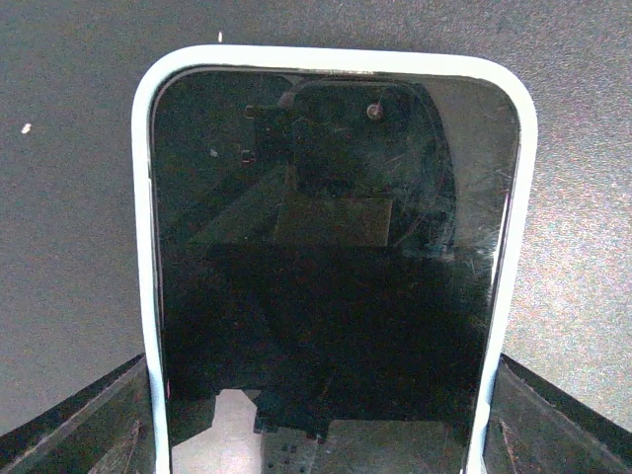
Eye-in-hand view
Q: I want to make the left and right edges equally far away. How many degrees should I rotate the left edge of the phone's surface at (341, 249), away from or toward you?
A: Turn it away from me by 4 degrees
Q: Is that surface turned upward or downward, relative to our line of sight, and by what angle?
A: Down by 15 degrees
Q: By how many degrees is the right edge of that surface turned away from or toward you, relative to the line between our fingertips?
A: Away by 1 degree
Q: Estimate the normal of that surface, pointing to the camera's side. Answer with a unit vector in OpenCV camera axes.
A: [0.00, 0.22, -0.97]
